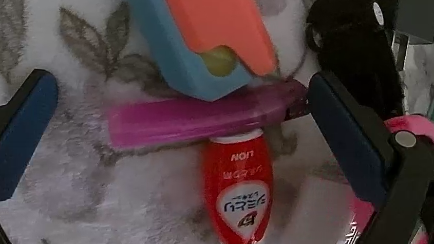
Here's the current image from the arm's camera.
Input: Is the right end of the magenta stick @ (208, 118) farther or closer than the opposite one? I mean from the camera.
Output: Farther.
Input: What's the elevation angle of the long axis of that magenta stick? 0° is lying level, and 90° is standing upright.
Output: 2°.
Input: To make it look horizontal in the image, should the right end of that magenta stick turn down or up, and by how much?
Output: Turn it down by 10°.
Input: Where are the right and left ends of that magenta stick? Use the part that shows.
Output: (307, 95) and (107, 131)
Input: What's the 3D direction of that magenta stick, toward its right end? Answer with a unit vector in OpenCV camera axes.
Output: [0.96, -0.18, 0.21]
